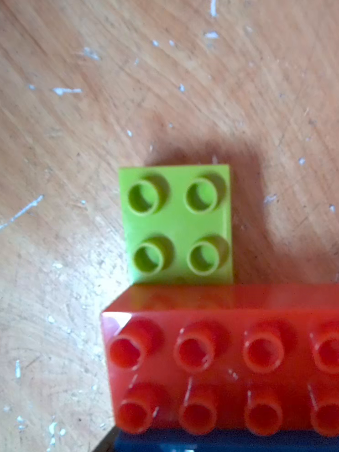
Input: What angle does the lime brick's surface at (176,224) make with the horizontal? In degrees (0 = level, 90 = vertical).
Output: 2 degrees
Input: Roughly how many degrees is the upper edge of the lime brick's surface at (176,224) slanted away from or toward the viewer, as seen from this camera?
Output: 5 degrees toward the viewer
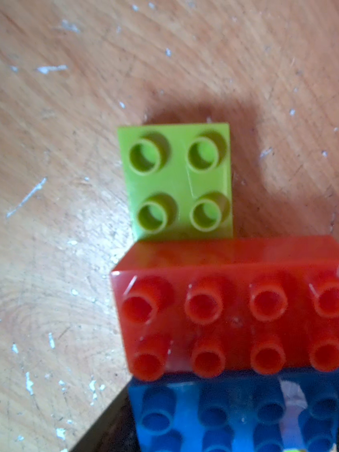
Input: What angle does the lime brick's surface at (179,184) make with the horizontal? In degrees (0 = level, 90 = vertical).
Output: 4 degrees
